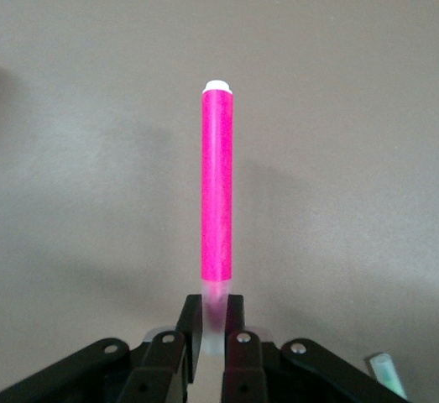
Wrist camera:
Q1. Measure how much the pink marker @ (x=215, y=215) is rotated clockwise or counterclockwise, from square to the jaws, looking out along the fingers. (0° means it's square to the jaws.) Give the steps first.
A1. Ends: upper (x=217, y=80); lower (x=214, y=353)
Axis, lower to upper (right, down, forward): x=0.01, y=-1.00, z=-0.03
Fingers: x=0.05, y=-0.08, z=1.00
Result: 2° clockwise.

